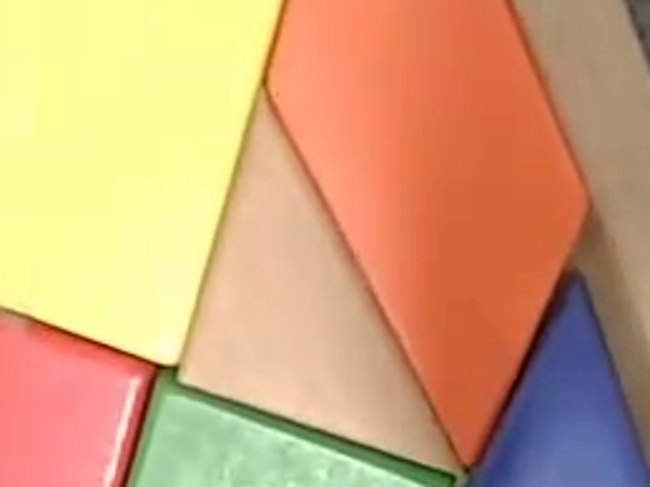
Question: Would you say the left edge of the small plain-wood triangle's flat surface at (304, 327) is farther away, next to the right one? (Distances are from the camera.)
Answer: Yep

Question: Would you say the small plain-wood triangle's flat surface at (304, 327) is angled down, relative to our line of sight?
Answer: Yep

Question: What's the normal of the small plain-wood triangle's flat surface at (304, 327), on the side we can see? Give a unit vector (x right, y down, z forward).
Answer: [-0.22, 0.31, -0.93]

